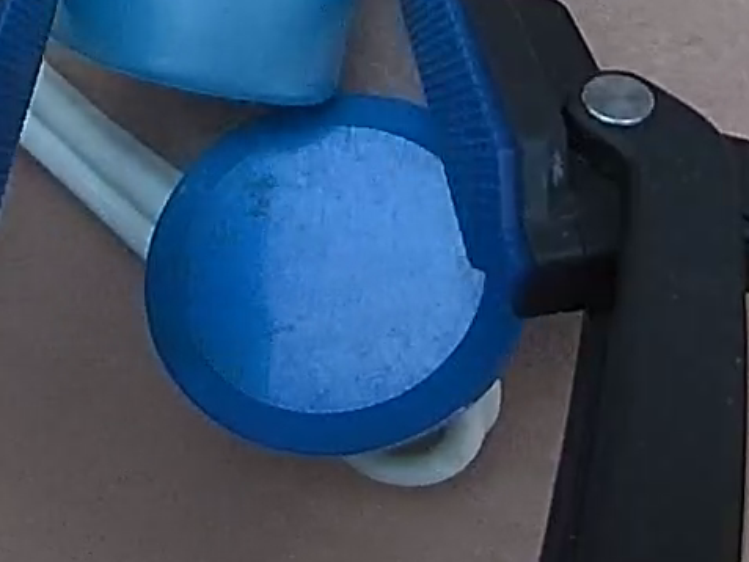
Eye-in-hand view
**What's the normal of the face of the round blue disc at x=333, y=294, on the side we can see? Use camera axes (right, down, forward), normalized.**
(-0.21, 0.03, -0.98)

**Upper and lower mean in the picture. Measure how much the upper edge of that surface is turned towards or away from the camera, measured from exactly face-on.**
Towards by 2°.

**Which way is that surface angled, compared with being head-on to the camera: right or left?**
Left.

